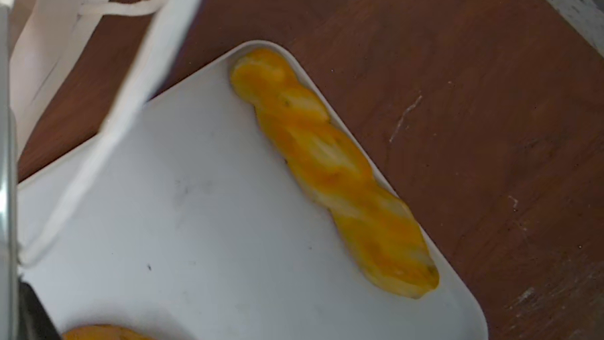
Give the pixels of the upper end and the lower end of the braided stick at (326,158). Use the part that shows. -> (248,51) and (427,296)
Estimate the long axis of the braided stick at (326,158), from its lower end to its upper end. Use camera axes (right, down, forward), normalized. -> (-0.48, -0.84, -0.23)
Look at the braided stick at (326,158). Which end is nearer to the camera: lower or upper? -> upper
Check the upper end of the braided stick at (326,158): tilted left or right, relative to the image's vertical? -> left
